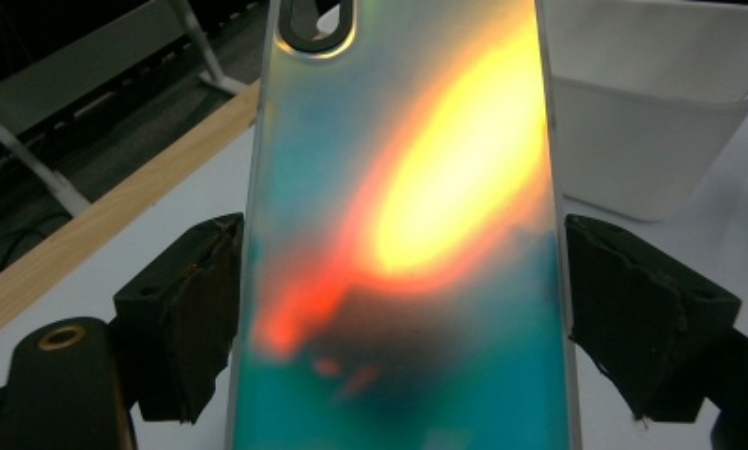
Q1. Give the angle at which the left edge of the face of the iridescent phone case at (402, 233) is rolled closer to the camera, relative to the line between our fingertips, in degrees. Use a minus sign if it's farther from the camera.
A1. 0

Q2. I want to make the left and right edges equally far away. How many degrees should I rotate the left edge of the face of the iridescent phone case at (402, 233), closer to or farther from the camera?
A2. turn it 5 deg farther from the camera

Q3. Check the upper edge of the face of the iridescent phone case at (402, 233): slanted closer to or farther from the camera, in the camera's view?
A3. farther from the camera

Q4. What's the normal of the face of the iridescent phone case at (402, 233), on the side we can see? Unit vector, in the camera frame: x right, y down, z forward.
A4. (0.02, -0.22, -0.98)

